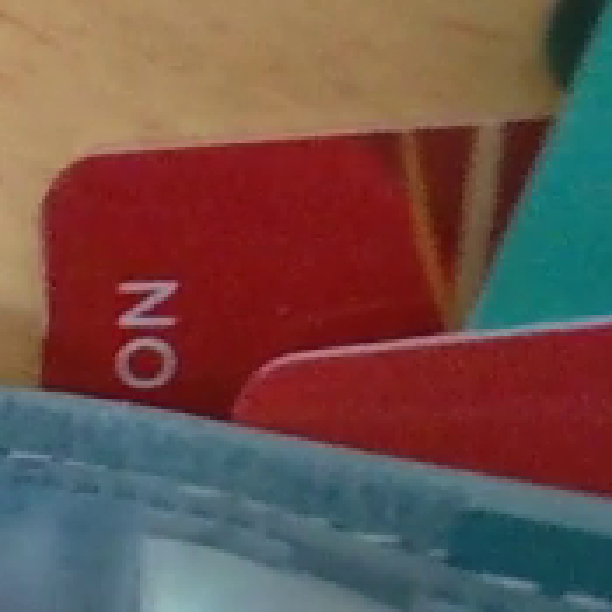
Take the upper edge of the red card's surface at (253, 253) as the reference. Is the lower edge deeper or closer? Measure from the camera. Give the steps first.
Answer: Normal (right, down, forward): x=-0.13, y=0.17, z=-0.98
Result: Deeper
